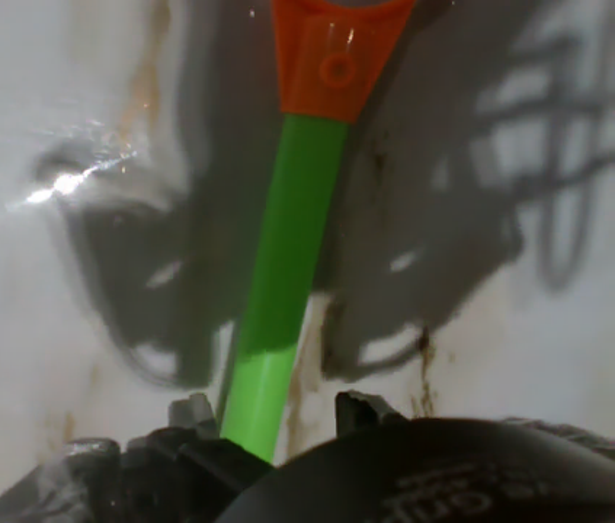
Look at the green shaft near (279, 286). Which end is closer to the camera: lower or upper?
Upper

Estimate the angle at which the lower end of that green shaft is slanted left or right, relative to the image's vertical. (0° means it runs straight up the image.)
Left by 11°

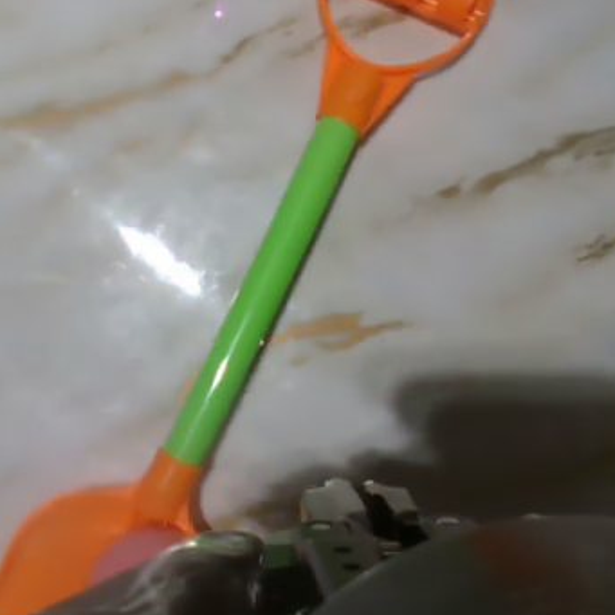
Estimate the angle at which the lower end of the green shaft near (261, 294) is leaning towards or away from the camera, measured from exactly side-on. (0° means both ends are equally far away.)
Away by 1°

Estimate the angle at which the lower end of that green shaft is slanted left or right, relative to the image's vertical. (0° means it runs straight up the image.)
Left by 26°

